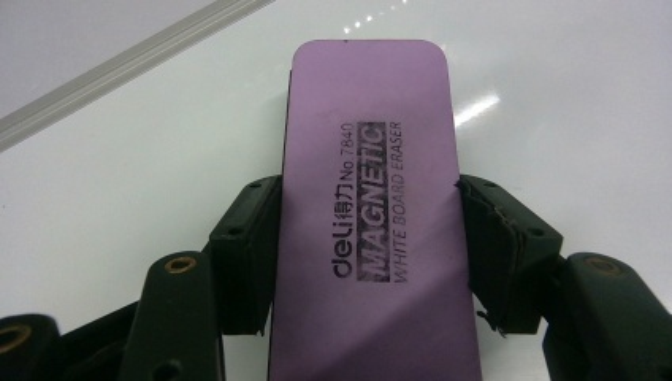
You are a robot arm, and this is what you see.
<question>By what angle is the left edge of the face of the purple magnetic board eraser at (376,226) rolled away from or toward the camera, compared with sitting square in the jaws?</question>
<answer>1° away.</answer>
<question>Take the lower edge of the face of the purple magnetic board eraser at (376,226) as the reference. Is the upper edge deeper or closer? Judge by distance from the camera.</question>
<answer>Deeper.</answer>
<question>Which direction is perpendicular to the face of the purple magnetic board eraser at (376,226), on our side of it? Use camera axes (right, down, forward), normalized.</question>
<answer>[-0.02, -0.32, -0.95]</answer>
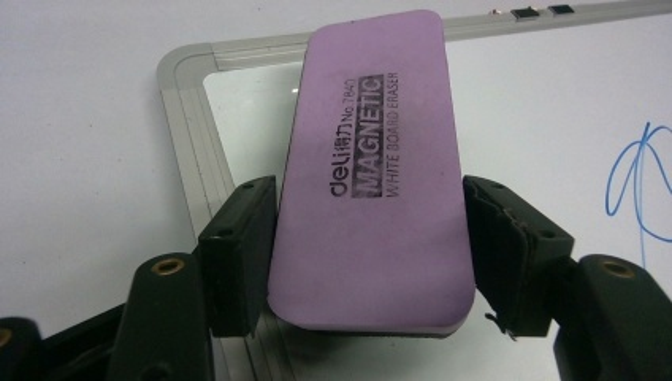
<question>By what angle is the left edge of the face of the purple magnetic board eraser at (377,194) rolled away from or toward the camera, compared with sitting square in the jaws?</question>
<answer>5° away.</answer>
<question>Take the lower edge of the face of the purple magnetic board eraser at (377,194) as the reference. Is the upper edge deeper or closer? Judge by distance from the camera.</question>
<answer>Deeper.</answer>
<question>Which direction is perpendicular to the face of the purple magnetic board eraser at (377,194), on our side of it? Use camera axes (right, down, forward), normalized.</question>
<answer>[-0.08, -0.41, -0.91]</answer>
